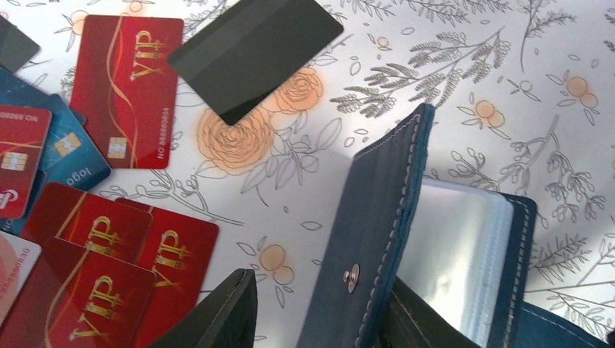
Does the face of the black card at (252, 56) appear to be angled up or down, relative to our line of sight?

up

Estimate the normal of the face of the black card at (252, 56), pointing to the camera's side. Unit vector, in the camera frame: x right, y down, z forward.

x=0.05, y=-0.20, z=-0.98

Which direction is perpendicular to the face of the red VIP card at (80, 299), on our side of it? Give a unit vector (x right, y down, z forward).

x=0.07, y=-0.18, z=-0.98

